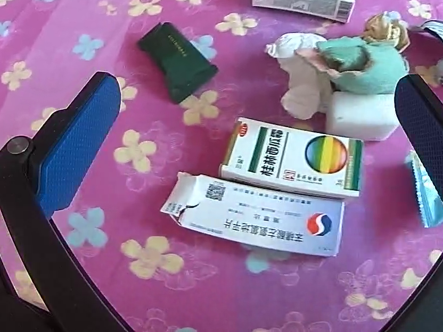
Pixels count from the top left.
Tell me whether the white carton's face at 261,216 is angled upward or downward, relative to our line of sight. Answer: upward
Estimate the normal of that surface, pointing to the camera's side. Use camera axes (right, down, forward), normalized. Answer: (-0.02, -0.36, -0.93)
